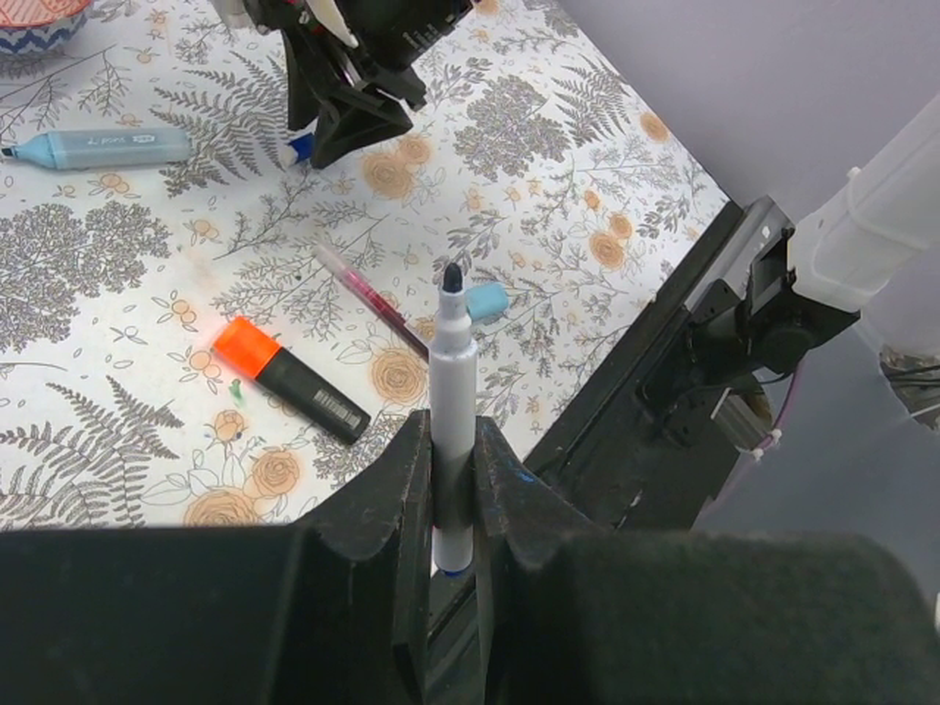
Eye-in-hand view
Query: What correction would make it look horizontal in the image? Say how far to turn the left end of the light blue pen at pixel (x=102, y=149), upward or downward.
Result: turn it 2° up
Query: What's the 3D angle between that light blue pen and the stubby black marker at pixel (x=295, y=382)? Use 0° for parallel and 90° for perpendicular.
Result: 54°
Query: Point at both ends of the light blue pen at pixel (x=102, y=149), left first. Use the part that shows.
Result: (x=1, y=152) and (x=190, y=146)
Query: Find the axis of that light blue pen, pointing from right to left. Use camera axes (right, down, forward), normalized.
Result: (-0.81, 0.22, -0.54)
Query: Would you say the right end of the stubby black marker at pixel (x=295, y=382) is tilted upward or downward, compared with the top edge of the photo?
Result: down
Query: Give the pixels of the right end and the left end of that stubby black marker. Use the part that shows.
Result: (x=363, y=432) and (x=224, y=330)
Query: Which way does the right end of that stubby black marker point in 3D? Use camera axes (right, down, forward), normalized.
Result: (0.77, 0.61, 0.20)
